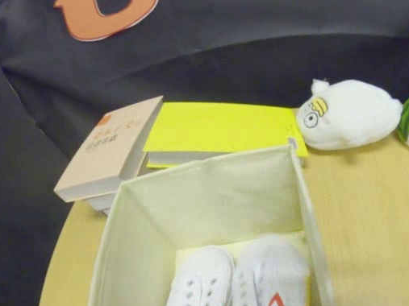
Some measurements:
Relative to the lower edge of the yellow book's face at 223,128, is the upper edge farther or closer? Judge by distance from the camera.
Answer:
farther
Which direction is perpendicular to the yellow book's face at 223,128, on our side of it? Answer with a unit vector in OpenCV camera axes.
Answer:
x=0.01, y=-0.75, z=-0.66
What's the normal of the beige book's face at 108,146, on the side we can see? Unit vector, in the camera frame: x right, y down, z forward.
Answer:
x=-0.29, y=-0.74, z=-0.61
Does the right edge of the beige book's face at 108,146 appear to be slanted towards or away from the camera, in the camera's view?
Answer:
towards the camera
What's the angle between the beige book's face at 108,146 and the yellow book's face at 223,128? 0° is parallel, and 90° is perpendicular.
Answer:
17°
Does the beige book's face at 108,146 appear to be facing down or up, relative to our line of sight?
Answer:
up
